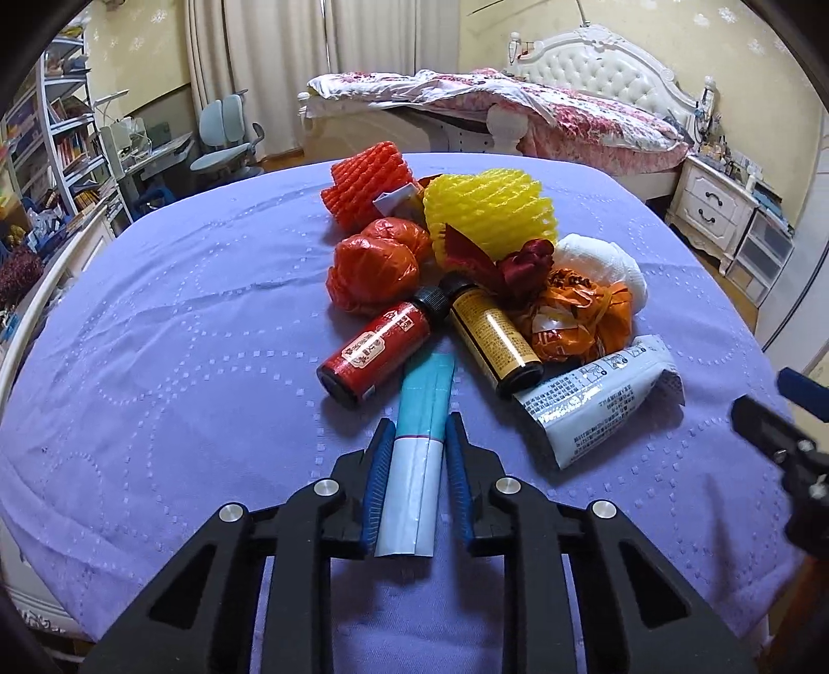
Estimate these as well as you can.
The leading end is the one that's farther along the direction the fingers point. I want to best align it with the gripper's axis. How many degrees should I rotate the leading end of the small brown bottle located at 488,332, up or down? turn it down by 36 degrees
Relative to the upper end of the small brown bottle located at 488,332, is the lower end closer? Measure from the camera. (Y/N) Y
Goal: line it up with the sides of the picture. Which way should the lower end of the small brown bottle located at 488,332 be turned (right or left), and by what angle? turn it left by 34 degrees
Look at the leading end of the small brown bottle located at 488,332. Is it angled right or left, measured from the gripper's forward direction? left
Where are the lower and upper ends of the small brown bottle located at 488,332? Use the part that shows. 527,392 and 446,274
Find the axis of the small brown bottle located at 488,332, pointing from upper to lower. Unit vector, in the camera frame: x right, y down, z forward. [0.35, 0.71, -0.61]
